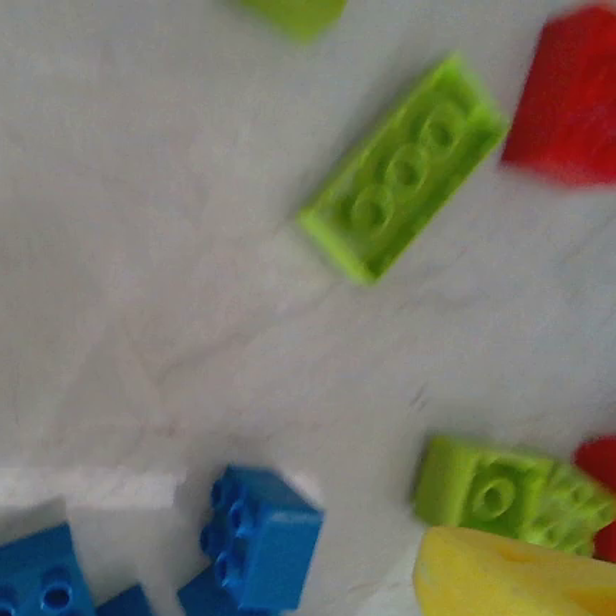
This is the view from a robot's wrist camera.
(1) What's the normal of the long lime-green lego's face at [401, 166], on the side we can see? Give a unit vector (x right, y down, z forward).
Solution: x=0.45, y=0.15, z=-0.88
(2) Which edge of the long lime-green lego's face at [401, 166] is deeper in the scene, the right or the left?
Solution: the right edge
